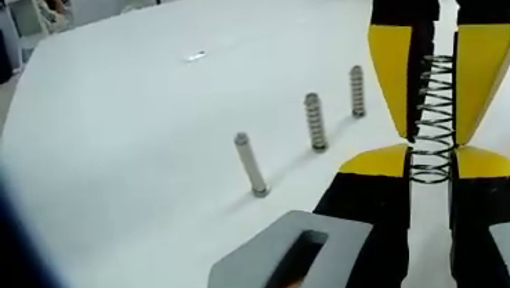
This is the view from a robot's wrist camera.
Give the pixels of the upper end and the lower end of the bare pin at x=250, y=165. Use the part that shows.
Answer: x=238, y=132 and x=264, y=196
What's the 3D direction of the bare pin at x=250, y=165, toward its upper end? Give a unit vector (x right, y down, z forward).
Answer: [-0.22, -0.75, -0.62]
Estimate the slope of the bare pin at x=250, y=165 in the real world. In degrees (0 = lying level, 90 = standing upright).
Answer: 88°.
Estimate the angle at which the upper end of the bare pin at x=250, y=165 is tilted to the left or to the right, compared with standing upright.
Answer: 1° right.
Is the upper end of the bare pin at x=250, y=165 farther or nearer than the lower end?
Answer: Nearer.
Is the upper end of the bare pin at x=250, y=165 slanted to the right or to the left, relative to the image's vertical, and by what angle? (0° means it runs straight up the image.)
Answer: 22° left.
